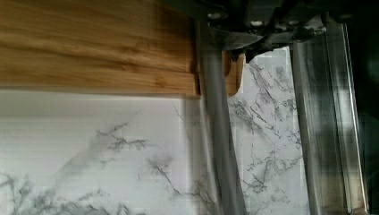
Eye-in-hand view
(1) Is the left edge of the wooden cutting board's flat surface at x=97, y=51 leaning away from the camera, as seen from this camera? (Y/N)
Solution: N
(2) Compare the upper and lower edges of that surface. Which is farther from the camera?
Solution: Upper.
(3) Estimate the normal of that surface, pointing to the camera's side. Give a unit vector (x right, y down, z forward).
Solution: (0.65, -0.09, -0.75)
